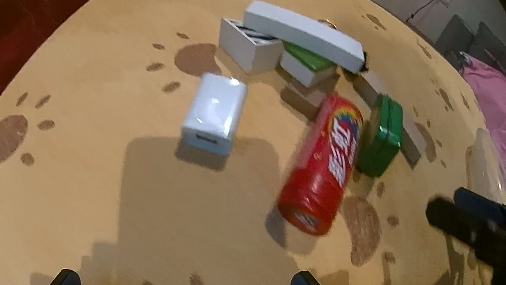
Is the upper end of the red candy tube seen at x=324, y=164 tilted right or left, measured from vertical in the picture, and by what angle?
Right by 19°
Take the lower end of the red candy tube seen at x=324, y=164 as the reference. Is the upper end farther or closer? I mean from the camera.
Farther
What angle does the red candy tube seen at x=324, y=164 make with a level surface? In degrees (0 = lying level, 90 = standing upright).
2°
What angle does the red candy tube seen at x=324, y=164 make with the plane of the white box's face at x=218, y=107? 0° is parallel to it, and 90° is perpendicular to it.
0°
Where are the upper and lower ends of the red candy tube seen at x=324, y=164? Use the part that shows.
x=343, y=98 and x=298, y=229
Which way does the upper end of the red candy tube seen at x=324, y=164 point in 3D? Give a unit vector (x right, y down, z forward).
(0.42, -0.73, 0.54)
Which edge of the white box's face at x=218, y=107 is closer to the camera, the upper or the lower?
Lower
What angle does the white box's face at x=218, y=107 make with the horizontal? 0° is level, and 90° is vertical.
3°
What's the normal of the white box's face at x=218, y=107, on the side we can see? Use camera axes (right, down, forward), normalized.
(0.23, -0.49, -0.84)
